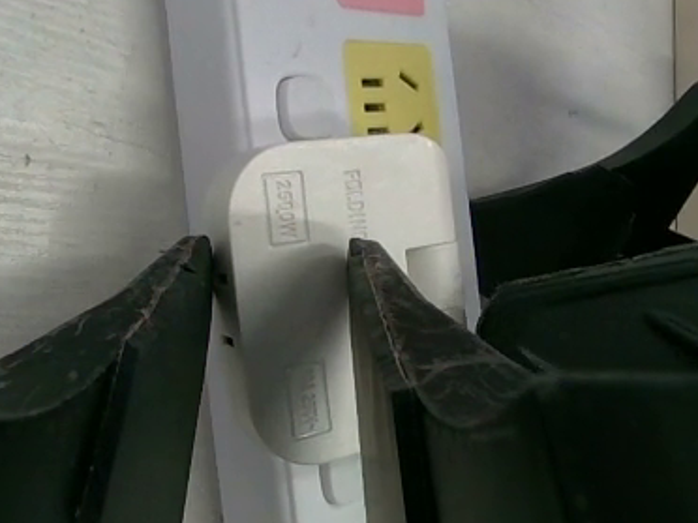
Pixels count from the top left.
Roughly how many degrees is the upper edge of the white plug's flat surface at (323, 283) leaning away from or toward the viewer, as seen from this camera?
toward by 4 degrees

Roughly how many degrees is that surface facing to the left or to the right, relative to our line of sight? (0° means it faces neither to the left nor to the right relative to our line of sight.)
right by 31 degrees

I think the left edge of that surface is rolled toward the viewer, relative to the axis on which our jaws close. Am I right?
yes

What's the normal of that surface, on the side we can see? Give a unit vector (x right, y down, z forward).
(0.54, 0.03, -0.84)

